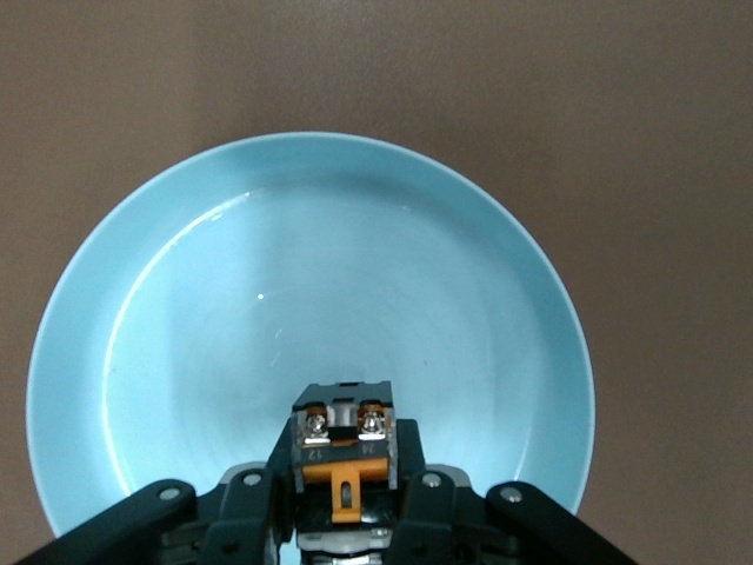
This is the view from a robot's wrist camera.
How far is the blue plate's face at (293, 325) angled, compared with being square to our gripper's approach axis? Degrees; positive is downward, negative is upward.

-1

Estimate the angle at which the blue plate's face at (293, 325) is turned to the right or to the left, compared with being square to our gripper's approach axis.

1° to the right

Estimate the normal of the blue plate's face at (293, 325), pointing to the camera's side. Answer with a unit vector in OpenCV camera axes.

(0.00, 0.05, -1.00)

